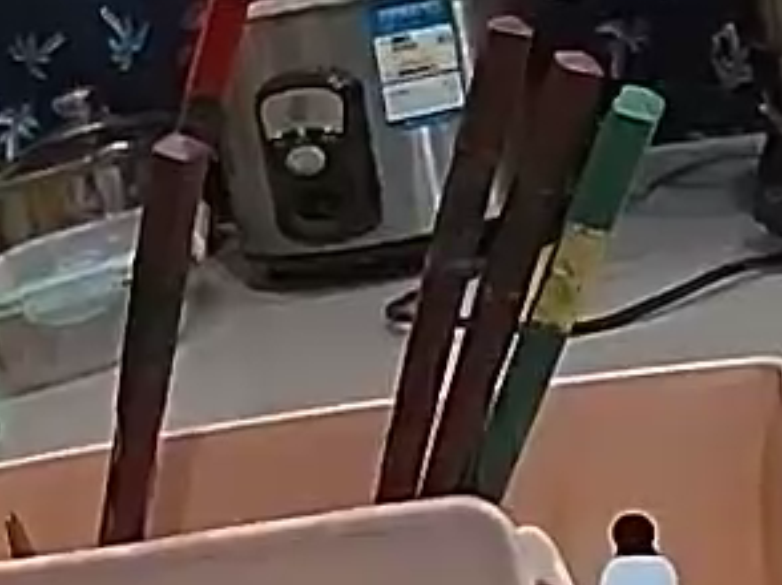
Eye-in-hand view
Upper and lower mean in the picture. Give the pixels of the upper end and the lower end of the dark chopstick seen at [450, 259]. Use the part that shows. [516, 18] and [391, 503]
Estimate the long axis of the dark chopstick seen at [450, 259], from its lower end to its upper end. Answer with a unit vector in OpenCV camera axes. x=0.19, y=-0.88, z=-0.43
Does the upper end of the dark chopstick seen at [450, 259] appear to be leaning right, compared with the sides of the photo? yes
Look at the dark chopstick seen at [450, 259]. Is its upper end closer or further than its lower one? closer
